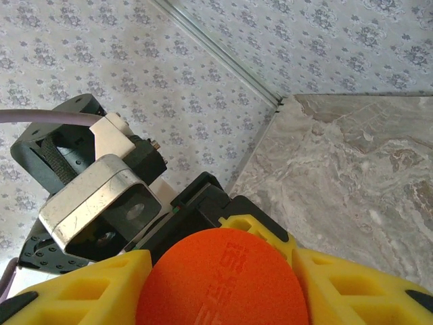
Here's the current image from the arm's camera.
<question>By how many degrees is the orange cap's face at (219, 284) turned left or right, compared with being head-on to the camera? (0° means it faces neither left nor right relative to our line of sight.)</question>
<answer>3 deg left</answer>
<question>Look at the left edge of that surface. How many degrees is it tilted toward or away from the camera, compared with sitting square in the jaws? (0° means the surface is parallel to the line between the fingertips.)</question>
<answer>2 deg away</answer>
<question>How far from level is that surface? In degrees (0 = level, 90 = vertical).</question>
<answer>46 deg</answer>
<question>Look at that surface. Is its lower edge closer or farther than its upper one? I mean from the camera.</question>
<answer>closer</answer>
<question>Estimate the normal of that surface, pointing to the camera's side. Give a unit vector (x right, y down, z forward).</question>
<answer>x=-0.06, y=-0.61, z=-0.79</answer>
